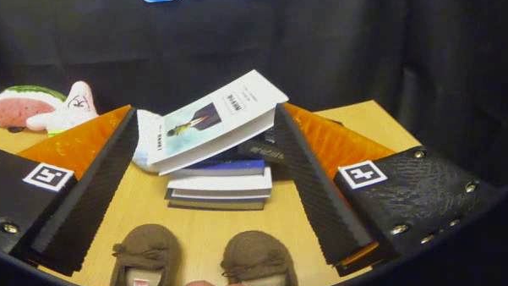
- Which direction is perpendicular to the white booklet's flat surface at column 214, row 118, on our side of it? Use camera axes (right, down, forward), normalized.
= x=-0.43, y=-0.62, z=-0.65
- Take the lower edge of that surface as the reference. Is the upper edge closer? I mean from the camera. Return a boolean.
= False
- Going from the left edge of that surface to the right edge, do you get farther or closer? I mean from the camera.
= Closer.
